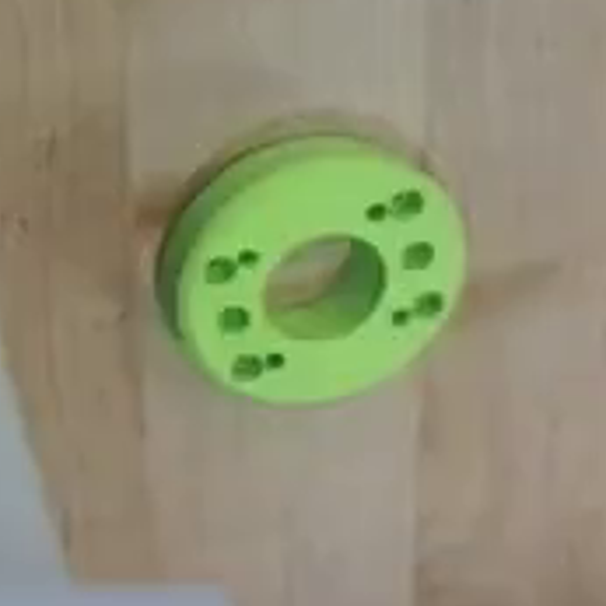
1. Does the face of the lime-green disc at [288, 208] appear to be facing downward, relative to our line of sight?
Yes.
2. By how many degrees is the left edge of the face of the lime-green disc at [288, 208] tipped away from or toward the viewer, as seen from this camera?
Toward the viewer by 29 deg.
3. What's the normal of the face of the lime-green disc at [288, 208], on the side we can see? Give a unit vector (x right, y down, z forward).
x=0.44, y=0.48, z=-0.76
